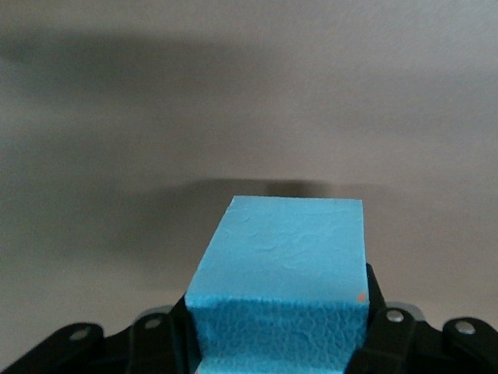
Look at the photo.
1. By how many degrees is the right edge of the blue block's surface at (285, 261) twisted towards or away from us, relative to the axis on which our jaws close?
0°
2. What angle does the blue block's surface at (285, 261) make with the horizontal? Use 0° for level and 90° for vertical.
86°
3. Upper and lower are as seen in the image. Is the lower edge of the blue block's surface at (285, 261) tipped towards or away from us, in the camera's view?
Towards us
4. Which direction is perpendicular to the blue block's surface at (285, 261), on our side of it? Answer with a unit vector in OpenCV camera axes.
[-0.08, -0.87, -0.49]
